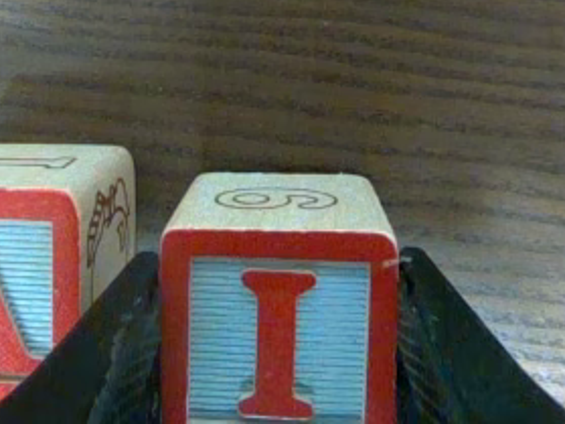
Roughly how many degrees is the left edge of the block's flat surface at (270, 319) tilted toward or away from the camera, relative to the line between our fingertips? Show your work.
Normal (right, down, forward): [-0.01, 0.24, -0.97]
Line between the fingertips: [1.00, 0.01, 0.03]
Result: Away by 2°
